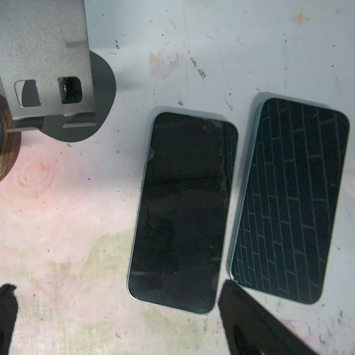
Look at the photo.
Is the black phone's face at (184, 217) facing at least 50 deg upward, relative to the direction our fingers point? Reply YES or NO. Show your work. Normal (right, down, forward): [0.21, -0.03, -0.98]
Fingers: [-0.25, -0.49, 0.83]
Result: NO
